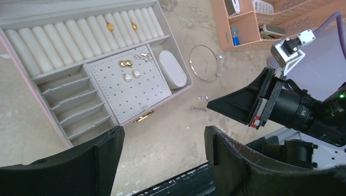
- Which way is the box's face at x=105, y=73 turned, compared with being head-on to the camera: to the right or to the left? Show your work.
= Normal (right, down, forward): [0.52, -0.20, -0.83]
Result: to the right
